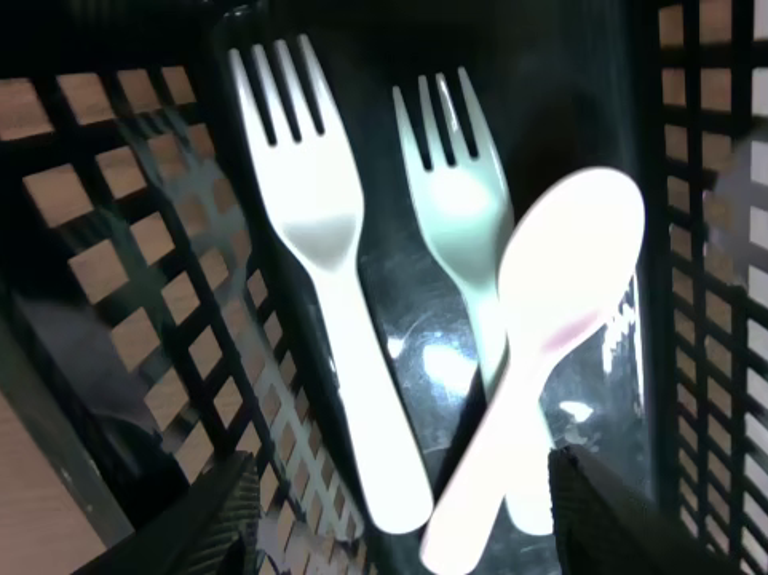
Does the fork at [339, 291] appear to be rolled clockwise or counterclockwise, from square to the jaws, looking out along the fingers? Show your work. Ends: upper [271, 41]; lower [407, 531]
Axis, lower to upper (right, down, forward): [-0.22, -0.90, -0.37]
Fingers: [0.07, -0.44, 0.90]
Result: CCW.
